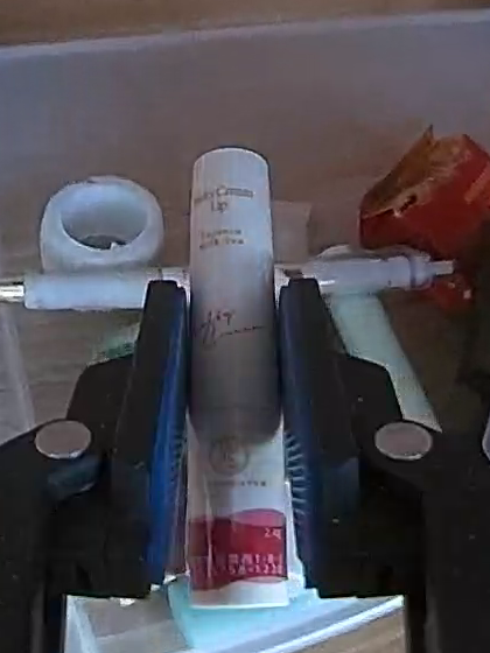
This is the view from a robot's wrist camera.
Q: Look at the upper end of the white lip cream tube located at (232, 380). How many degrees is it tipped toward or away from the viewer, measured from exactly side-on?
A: away by 17 degrees
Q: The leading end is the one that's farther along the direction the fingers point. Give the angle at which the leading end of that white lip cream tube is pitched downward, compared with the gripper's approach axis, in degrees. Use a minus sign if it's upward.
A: -39
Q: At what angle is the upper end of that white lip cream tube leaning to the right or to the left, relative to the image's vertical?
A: left by 1 degree
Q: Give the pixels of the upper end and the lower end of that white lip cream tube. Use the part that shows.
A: (229, 147) and (235, 610)
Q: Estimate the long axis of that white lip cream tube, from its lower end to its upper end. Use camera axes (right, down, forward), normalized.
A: [-0.02, -0.94, 0.33]
